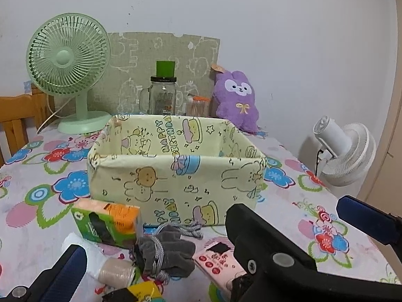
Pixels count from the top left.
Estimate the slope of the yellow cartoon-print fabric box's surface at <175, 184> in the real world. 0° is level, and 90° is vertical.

89°

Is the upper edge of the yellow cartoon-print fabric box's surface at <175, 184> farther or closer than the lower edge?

closer

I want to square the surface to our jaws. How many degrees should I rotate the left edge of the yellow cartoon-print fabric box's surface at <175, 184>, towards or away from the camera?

turn it away from the camera by 7°

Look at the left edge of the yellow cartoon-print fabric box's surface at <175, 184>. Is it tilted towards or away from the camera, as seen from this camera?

towards

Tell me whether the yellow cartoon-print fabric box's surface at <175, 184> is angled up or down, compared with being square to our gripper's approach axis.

down

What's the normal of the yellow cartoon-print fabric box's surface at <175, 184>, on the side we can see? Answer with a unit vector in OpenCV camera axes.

(0.22, 0.44, -0.87)

